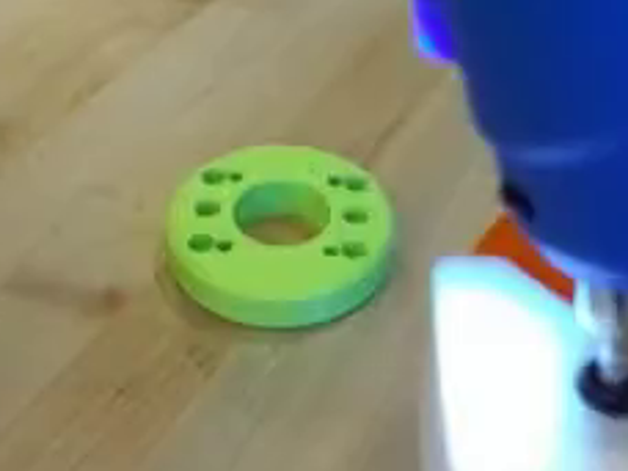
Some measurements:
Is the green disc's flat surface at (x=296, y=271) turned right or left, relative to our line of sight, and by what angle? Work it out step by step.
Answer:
Normal (right, down, forward): x=0.03, y=-0.71, z=-0.70
Result: right by 2°
